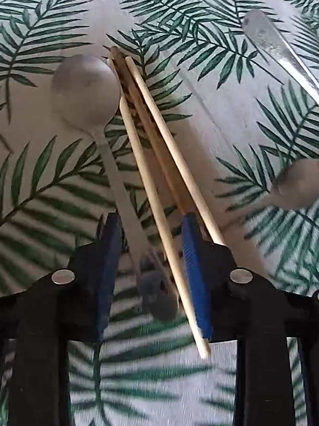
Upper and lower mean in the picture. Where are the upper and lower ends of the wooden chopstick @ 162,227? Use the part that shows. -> 120,94 and 206,358
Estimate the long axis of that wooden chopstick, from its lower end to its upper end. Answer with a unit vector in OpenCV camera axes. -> [-0.30, -0.92, 0.25]
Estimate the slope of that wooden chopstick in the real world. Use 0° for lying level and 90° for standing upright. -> 1°
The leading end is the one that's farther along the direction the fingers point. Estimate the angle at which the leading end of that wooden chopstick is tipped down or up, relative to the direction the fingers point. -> up by 47°
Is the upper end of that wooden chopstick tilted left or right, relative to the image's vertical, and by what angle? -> left by 18°
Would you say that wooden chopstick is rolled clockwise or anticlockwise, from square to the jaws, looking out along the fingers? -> anticlockwise
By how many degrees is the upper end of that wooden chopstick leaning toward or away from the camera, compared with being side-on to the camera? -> away by 14°
